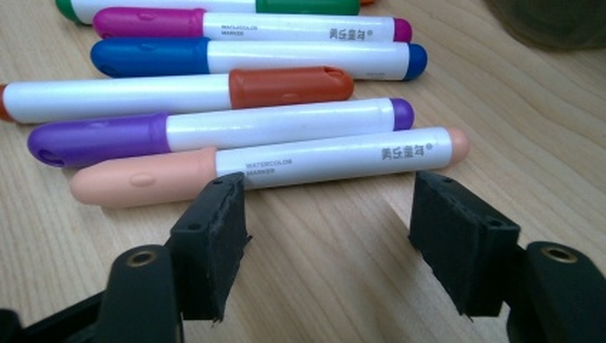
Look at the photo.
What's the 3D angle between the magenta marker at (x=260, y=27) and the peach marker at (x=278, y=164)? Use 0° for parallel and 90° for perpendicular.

6°

